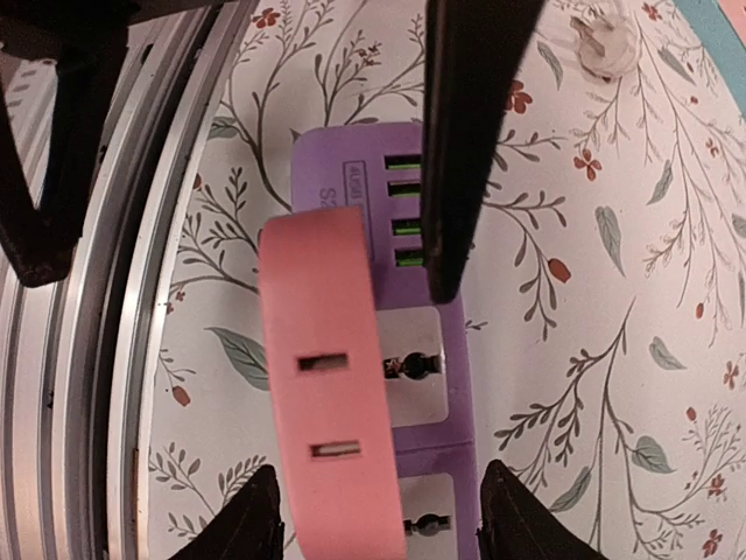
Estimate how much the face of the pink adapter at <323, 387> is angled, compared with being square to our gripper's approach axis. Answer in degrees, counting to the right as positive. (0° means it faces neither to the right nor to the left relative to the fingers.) 2
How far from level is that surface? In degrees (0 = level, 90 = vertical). 1 degree
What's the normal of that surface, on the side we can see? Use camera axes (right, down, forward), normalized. (0.01, -0.19, -0.98)
